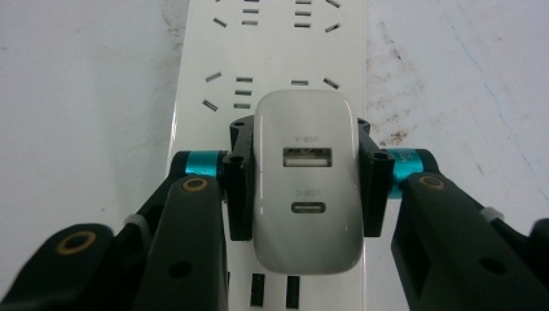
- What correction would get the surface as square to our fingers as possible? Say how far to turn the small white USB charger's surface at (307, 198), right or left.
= turn it 5° right
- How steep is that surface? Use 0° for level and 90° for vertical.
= 4°
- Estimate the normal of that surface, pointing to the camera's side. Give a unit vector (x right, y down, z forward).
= x=-0.07, y=-0.15, z=-0.99
